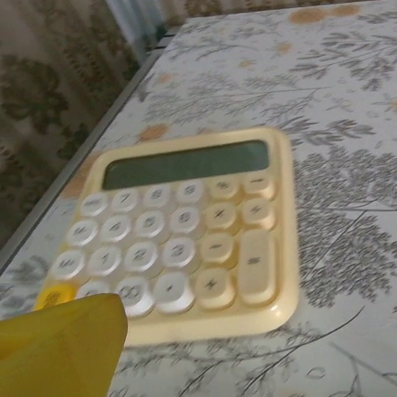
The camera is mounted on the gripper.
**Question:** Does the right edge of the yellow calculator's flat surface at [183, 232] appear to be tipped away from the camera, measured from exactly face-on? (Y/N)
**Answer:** N

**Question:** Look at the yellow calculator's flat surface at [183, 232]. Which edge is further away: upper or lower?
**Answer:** upper

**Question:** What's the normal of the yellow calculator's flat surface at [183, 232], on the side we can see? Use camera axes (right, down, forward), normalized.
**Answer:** [-0.32, -0.65, -0.69]

